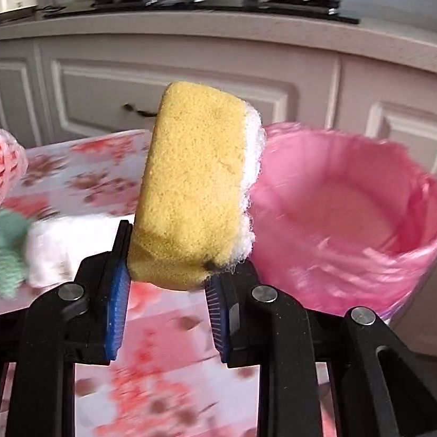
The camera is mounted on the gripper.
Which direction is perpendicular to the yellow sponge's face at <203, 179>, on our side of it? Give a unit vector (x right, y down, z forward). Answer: [0.29, -0.14, -0.95]
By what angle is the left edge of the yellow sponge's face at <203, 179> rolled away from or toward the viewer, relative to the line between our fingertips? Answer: toward the viewer by 7 degrees
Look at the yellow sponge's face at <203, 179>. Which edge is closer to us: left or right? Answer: the left edge
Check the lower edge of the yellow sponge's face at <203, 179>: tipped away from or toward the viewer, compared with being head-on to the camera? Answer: toward the viewer
